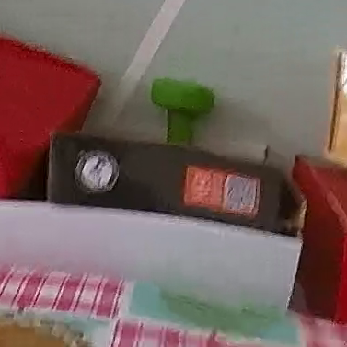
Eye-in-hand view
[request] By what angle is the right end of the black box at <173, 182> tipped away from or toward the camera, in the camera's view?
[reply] 6 degrees away
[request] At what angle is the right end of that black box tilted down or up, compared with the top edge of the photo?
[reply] 10 degrees down
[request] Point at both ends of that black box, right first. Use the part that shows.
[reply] <297, 209> and <46, 166>
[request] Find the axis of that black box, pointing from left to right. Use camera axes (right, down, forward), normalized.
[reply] x=0.99, y=0.13, z=0.10
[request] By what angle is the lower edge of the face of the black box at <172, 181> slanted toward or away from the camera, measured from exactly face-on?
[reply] 2 degrees toward
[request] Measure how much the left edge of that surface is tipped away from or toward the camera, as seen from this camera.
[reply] 6 degrees toward
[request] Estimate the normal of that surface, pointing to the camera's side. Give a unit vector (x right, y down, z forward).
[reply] x=0.11, y=-0.05, z=-0.99
